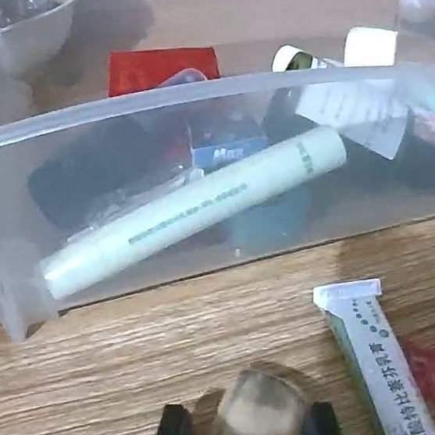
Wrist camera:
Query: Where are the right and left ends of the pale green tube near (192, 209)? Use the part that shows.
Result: (343, 141) and (44, 285)
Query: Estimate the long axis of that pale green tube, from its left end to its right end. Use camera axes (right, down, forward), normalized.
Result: x=0.90, y=-0.43, z=0.02
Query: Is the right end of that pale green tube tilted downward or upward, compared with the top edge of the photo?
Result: up
